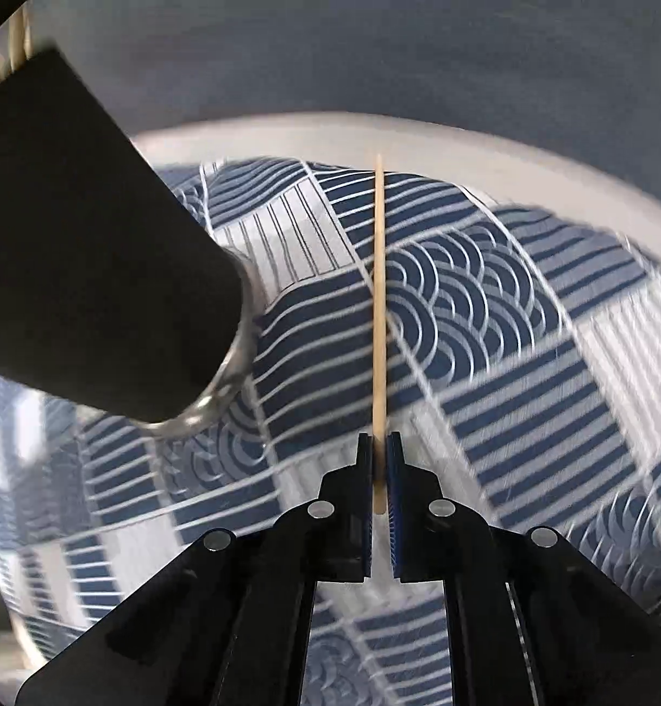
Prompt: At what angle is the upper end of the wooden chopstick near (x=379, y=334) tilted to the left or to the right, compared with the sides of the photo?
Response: 0°

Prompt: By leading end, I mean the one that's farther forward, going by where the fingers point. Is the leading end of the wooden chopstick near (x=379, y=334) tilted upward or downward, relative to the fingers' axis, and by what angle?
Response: Up by 57°

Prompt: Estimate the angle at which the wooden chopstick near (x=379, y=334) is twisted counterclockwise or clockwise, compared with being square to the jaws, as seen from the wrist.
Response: 0°

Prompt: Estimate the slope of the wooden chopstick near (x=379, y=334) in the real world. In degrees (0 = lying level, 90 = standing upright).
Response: 0°

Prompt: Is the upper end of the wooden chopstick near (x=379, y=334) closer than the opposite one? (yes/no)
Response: No

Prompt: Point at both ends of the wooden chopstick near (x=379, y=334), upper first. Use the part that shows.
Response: (x=378, y=154) and (x=379, y=514)

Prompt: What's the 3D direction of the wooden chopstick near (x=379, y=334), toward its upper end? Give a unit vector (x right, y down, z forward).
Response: (0.05, -0.95, 0.32)

